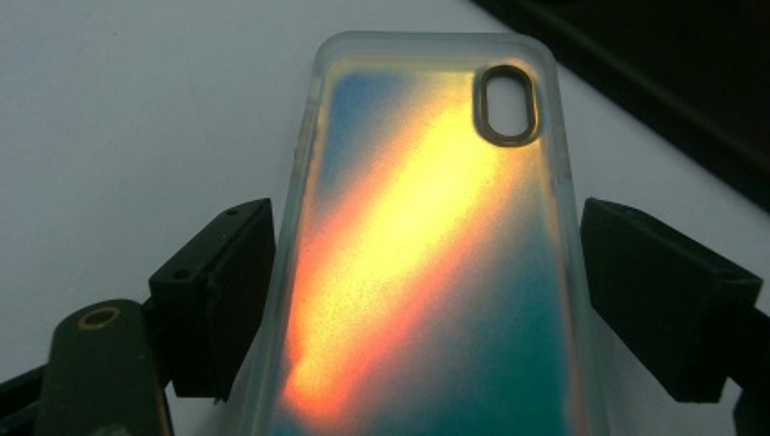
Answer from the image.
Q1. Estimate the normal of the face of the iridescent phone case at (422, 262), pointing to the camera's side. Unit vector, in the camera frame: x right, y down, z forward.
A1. (-0.06, -0.37, -0.93)

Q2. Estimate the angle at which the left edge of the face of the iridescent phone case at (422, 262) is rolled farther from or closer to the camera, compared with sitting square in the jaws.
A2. Farther by 4 degrees

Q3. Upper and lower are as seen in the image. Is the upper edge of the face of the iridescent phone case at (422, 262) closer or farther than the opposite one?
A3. Farther

